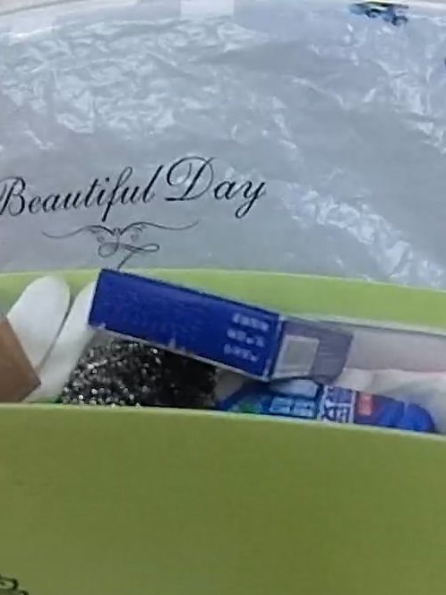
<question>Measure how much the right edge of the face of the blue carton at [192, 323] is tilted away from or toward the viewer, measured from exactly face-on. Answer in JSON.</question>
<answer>{"direction": "toward", "degrees": 22}</answer>
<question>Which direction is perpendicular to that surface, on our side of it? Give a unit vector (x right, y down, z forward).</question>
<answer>x=-0.33, y=-0.10, z=-0.94</answer>
